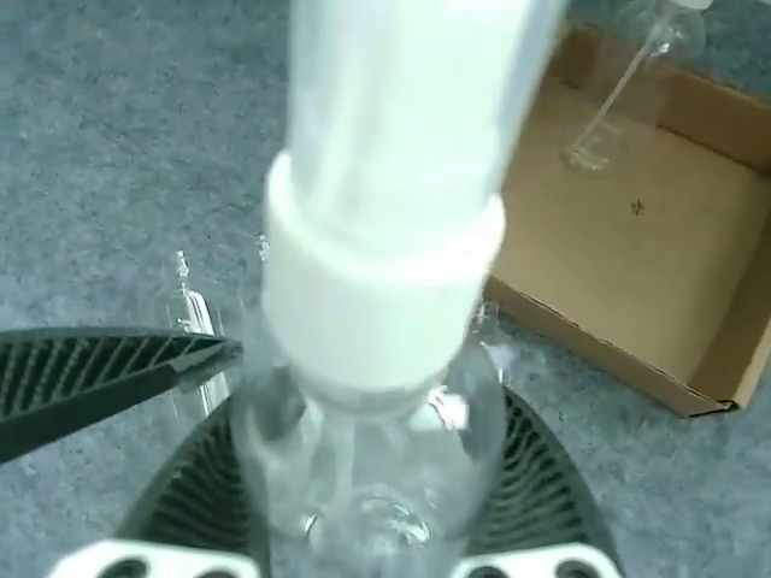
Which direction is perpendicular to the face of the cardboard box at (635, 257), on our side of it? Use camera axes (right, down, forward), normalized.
[-0.04, -0.34, -0.94]
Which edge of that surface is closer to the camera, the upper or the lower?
Lower
